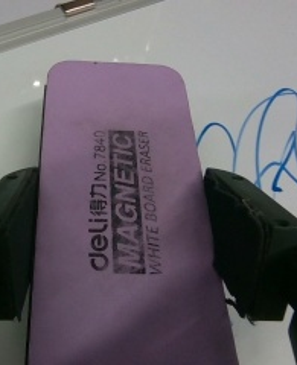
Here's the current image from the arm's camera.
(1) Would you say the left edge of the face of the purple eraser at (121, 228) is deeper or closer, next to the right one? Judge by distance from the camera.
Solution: closer
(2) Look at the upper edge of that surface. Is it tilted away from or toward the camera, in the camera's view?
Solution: away from the camera
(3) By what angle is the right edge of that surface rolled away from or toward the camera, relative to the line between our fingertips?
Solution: away from the camera by 4°
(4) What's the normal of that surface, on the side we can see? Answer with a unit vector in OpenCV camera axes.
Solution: [0.23, -0.44, -0.87]
